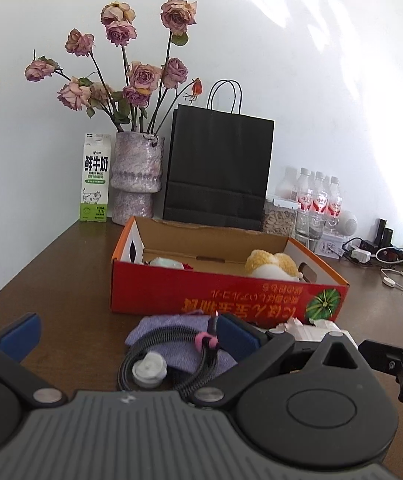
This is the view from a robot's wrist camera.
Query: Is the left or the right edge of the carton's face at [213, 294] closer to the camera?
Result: the left edge
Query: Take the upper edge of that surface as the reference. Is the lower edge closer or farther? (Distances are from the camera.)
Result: farther
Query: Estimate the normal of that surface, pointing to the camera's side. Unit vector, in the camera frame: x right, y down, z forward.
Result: [0.13, 0.35, -0.93]
